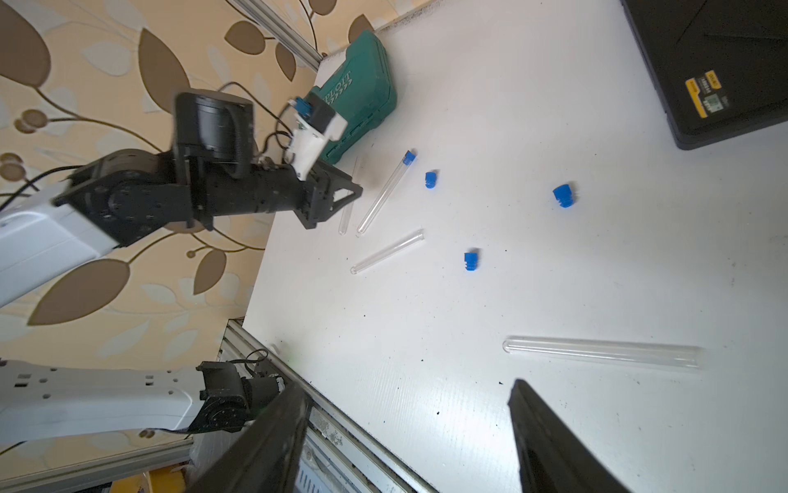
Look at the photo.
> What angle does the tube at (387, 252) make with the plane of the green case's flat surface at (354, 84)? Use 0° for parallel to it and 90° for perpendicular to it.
0°
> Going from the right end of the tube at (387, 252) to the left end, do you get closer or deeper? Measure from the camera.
deeper
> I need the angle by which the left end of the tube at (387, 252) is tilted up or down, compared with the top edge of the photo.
27° down
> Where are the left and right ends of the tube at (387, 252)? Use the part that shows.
(350, 271) and (424, 233)
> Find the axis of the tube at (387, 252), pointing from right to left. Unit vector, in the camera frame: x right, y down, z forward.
[-0.77, 0.38, 0.51]
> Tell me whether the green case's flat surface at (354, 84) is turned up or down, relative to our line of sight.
up
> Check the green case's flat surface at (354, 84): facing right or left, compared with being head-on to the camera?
left
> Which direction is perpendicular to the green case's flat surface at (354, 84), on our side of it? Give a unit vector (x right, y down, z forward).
[-0.62, -0.24, -0.75]
